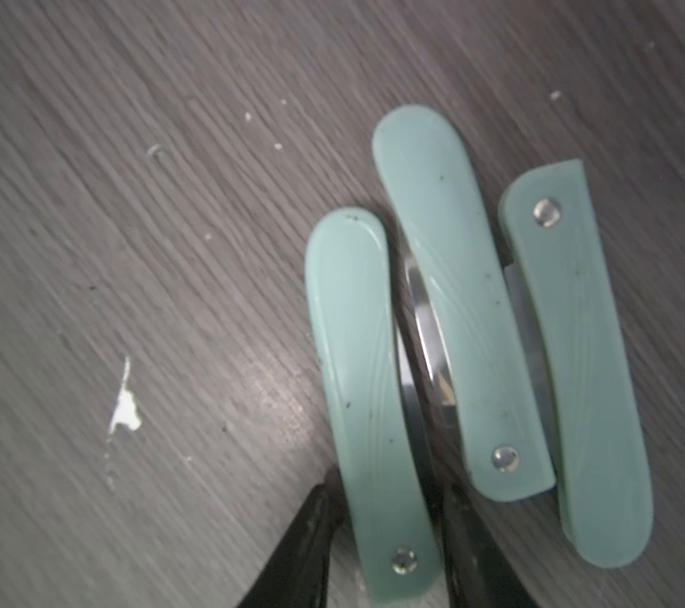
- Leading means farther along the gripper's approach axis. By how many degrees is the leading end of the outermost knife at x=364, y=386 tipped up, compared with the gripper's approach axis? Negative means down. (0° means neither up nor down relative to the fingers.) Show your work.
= Ends: upper x=334, y=209; lower x=400, y=602
Axis, lower to upper (right, down, forward): x=-0.17, y=-0.98, z=0.04
Fingers: x=0.15, y=-0.44, z=0.89
Result: 63
